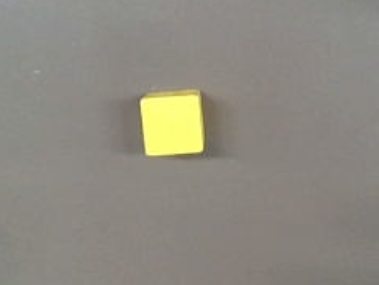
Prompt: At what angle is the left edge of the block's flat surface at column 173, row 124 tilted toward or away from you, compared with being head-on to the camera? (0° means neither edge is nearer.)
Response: 4° away

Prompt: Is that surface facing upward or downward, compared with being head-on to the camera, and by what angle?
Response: 7° down

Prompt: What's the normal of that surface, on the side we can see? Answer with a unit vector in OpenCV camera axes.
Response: (-0.04, 0.16, -0.99)

